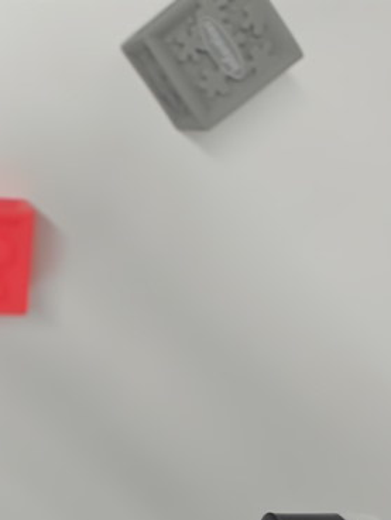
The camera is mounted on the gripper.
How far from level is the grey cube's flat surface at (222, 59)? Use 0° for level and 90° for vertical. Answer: 3 degrees
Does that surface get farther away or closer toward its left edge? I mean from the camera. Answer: closer
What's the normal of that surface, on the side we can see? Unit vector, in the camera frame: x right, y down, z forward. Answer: (0.29, 0.13, -0.95)
